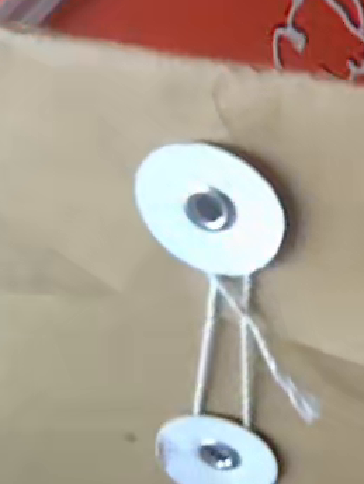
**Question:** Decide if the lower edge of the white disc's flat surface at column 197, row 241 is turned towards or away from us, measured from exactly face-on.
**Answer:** Away.

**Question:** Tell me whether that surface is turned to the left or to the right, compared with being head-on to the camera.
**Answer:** Left.

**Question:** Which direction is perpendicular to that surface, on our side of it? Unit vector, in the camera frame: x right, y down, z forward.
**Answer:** [-0.34, 0.63, -0.70]

